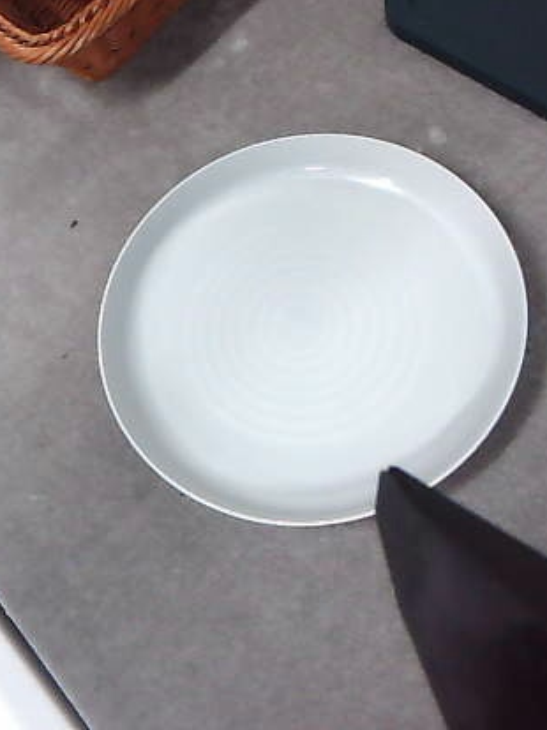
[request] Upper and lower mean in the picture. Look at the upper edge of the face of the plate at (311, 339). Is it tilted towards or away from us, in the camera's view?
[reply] Away from us
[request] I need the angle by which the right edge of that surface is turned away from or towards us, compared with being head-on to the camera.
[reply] Towards us by 9 degrees
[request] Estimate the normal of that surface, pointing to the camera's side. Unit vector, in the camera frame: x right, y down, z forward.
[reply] (-0.18, -0.30, -0.94)
